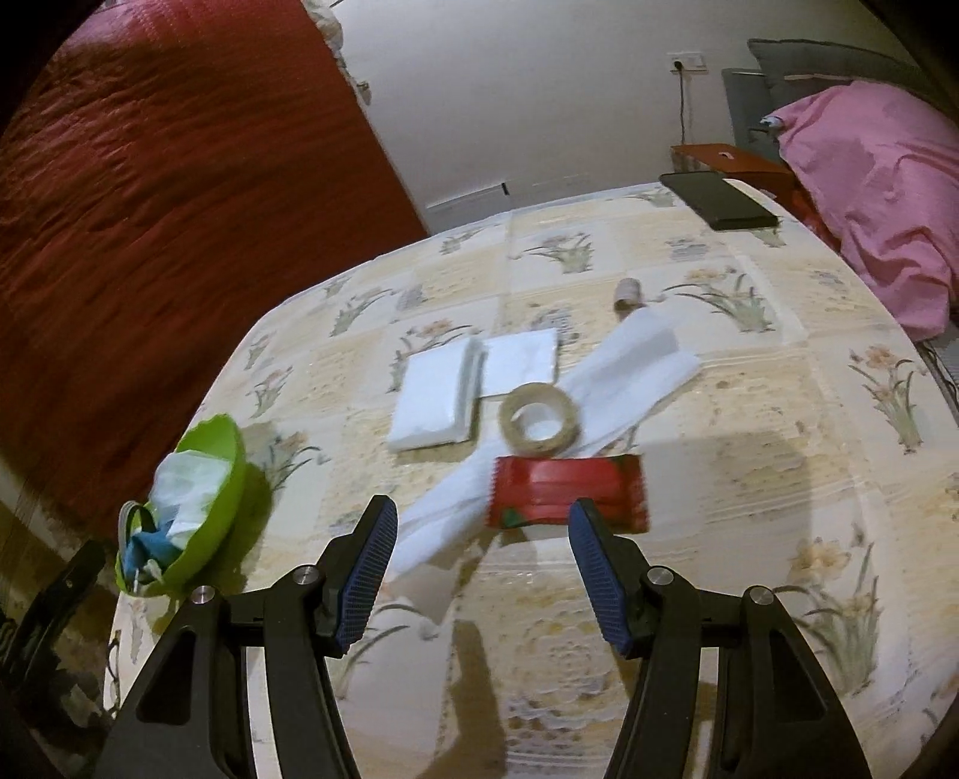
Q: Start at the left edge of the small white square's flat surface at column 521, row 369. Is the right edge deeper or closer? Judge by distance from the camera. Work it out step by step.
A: Normal (right, down, forward): [-0.40, -0.58, -0.71]
Result: closer
